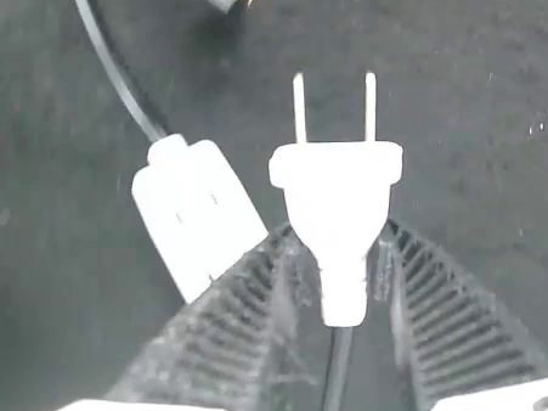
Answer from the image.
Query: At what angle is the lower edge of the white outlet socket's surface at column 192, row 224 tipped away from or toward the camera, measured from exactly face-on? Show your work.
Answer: Normal (right, down, forward): [0.11, -0.06, -0.99]
Result: toward the camera by 2 degrees
